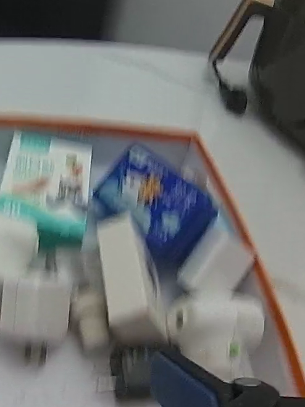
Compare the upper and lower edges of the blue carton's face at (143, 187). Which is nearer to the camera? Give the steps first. Normal (right, down, forward): (-0.35, -0.42, -0.84)
Result: the lower edge
